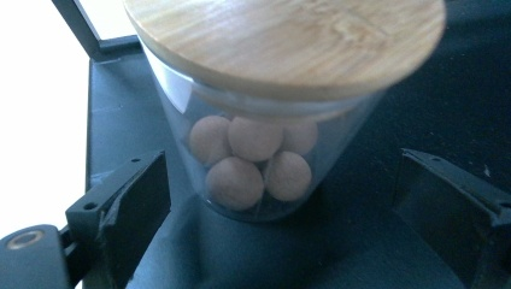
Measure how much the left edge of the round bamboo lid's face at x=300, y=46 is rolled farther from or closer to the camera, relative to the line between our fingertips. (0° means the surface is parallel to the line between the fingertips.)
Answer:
5 deg closer to the camera
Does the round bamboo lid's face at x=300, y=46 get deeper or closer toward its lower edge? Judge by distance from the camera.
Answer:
Closer
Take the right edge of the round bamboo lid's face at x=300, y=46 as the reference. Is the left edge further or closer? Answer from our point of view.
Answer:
Closer
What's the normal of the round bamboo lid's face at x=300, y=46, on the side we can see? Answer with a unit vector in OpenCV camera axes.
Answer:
[0.08, -0.48, -0.87]
